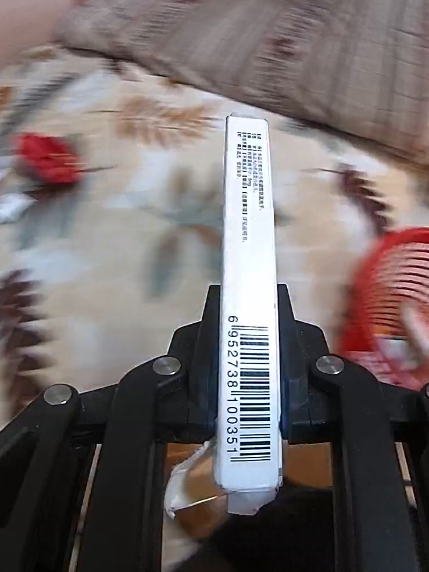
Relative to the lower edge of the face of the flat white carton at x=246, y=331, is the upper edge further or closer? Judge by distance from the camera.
further
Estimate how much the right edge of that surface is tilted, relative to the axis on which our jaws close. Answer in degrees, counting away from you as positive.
8
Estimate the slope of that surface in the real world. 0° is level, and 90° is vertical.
16°
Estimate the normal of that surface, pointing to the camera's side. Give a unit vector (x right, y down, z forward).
(0.06, -0.30, -0.95)
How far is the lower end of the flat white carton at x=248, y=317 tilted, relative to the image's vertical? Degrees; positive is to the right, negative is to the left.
0
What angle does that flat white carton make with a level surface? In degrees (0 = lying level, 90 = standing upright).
16°
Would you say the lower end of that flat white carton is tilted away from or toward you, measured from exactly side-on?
toward
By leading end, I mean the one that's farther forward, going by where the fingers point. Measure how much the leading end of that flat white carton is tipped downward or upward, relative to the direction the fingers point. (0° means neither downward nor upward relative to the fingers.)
up by 44°
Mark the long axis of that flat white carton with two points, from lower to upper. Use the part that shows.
x=248, y=514 and x=248, y=115
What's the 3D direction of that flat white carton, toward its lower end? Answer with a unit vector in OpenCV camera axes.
(-0.04, 0.95, -0.30)
